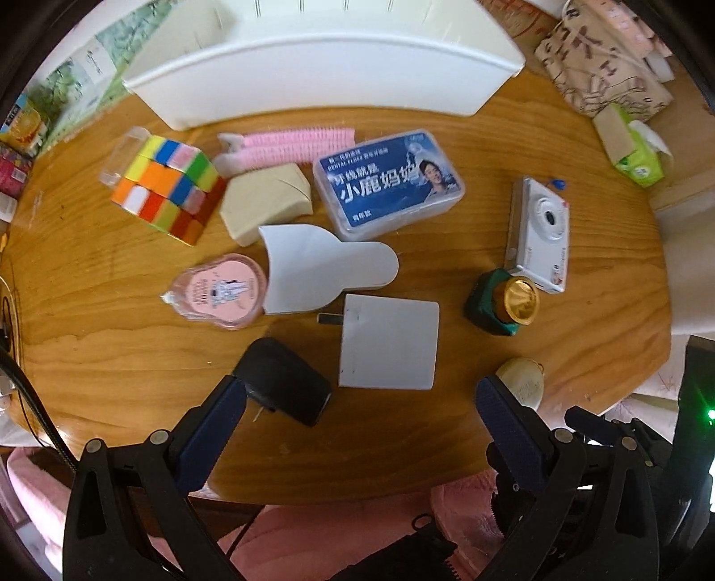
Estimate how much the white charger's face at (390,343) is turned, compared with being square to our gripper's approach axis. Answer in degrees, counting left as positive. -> -7
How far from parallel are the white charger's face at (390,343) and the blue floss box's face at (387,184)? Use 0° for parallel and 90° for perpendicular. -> 2 deg
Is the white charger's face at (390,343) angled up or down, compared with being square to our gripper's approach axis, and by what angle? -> up by 20 deg
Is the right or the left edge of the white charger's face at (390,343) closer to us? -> the left edge
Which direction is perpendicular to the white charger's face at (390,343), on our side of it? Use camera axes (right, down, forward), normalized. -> x=0.13, y=-0.12, z=-0.99
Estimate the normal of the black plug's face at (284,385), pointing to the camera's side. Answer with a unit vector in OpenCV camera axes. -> x=0.17, y=-0.19, z=-0.97
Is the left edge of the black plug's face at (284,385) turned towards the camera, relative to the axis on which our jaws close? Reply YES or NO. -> YES
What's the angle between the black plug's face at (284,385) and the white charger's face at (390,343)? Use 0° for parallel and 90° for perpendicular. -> 5 deg
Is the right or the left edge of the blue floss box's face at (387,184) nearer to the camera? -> the left edge
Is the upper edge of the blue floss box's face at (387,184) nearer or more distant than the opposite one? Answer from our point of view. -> more distant
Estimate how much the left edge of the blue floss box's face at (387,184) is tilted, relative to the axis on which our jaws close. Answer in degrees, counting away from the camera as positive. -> -4
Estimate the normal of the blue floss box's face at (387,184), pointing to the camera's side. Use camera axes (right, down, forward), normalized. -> x=0.09, y=-0.10, z=-0.99
